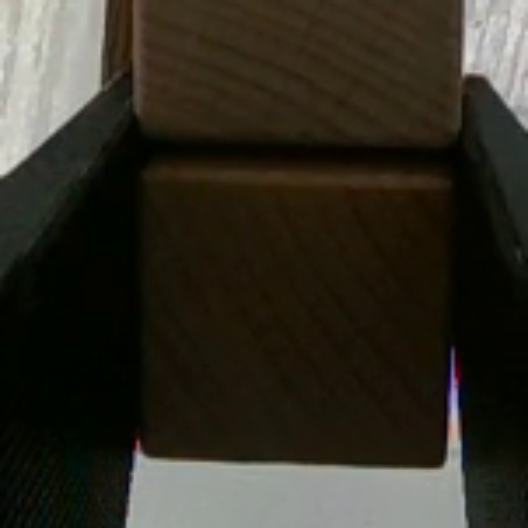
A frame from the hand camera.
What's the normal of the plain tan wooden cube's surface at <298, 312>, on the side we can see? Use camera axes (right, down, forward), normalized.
(-0.09, 0.36, -0.93)
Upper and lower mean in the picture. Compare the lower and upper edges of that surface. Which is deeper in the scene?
The lower edge.
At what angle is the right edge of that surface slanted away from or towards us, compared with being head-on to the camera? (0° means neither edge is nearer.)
Towards us by 4 degrees.
